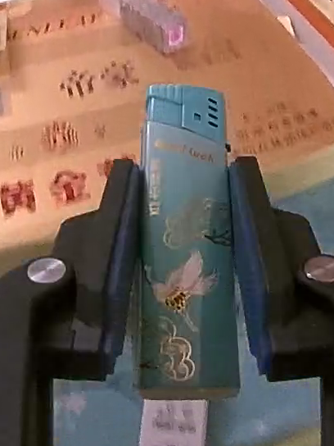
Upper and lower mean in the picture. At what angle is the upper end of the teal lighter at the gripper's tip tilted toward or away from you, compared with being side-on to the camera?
Away by 14 degrees
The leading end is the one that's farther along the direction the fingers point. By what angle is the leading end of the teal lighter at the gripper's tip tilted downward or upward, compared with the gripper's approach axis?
Up by 39 degrees
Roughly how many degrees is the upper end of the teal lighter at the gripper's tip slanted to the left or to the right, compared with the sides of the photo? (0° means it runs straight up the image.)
Left by 1 degree
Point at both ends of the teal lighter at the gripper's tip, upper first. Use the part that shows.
<185, 84> and <191, 401>
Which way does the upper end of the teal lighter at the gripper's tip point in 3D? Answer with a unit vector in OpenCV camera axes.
[0.00, -0.97, 0.26]
